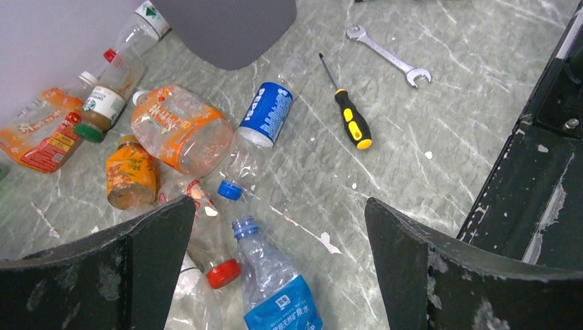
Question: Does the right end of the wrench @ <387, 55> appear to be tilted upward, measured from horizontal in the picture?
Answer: no

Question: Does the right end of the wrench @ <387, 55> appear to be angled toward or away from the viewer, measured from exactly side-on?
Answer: toward

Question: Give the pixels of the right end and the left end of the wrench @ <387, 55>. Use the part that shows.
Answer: <427, 85> and <348, 26>

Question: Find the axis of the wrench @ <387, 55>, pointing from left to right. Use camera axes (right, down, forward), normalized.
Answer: x=0.54, y=0.69, z=-0.47

